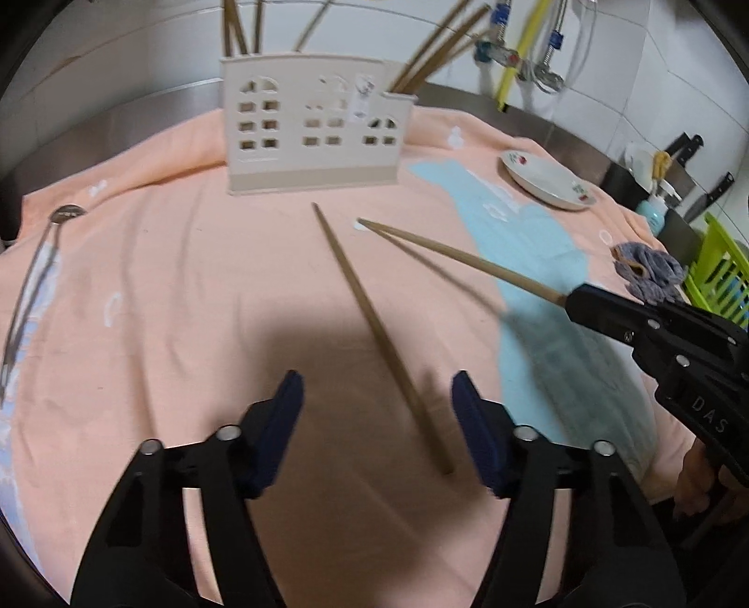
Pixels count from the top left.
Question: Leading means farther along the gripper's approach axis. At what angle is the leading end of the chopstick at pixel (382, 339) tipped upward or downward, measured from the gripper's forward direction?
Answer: Up by 37°.

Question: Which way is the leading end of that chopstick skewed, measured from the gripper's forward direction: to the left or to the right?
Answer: Left.

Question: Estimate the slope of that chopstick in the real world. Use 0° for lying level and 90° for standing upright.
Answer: 0°.

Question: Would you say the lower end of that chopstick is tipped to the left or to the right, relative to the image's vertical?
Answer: Right.

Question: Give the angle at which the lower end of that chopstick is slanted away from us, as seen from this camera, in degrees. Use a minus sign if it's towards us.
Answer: -36

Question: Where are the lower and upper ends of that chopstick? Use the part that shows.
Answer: (451, 473) and (314, 202)

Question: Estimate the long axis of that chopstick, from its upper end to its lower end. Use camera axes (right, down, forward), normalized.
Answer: (0.39, 0.74, -0.55)

